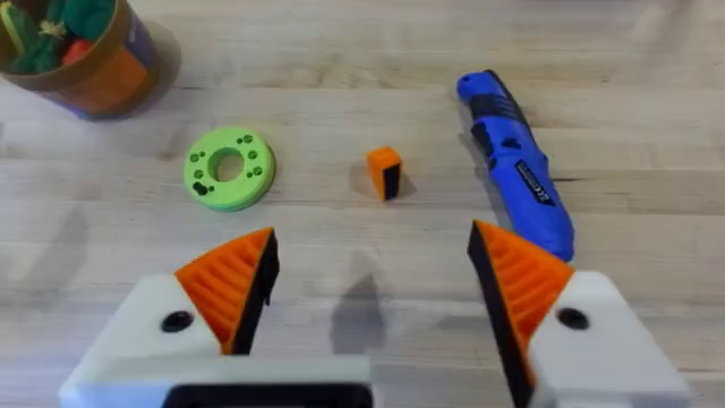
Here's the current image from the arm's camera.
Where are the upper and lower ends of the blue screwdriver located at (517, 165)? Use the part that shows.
(476, 69) and (559, 263)
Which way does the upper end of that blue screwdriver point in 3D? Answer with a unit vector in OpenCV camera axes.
(-0.25, -0.91, 0.32)
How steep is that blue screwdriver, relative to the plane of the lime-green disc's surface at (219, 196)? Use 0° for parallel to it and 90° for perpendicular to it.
3°.
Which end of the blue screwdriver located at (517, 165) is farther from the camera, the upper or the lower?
The upper end.
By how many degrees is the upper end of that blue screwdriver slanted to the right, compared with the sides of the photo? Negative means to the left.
-23
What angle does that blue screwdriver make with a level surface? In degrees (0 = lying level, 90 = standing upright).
2°.
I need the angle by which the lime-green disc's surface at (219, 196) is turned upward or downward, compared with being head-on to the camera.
Upward by 18°.
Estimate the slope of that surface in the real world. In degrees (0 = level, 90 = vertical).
0°.
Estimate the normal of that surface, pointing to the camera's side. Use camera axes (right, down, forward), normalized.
(-0.06, -0.27, -0.96)
